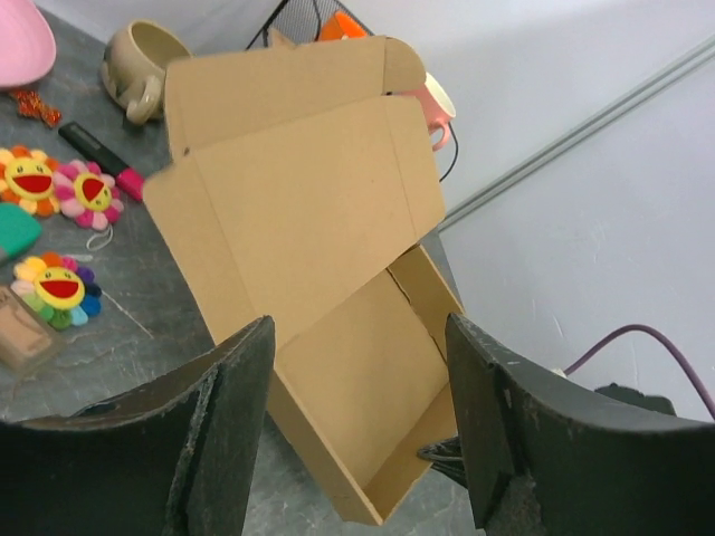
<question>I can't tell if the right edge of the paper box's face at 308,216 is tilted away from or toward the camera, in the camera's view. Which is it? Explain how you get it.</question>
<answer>Normal (right, down, forward): [0.76, 0.03, -0.65]
Result: Away</answer>
